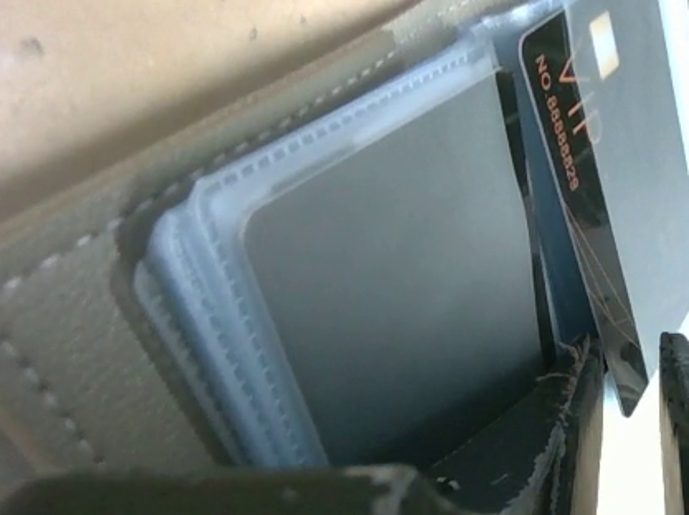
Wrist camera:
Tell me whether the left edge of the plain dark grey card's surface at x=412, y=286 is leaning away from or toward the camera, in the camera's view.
Toward the camera.
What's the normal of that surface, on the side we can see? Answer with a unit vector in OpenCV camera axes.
(0.65, 0.07, -0.76)
